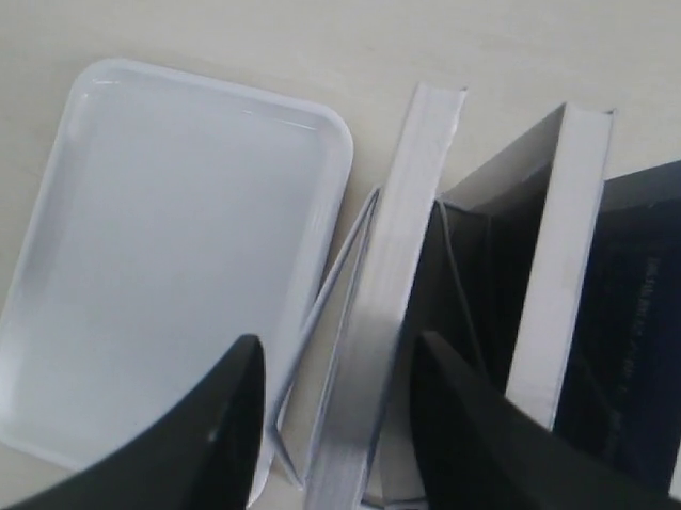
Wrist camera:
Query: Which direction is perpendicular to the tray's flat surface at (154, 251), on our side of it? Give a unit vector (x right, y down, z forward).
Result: (-0.12, -0.06, -0.99)
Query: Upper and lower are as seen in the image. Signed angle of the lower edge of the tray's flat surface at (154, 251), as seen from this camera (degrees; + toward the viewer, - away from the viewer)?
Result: 4
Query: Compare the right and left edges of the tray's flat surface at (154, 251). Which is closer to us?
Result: Right.
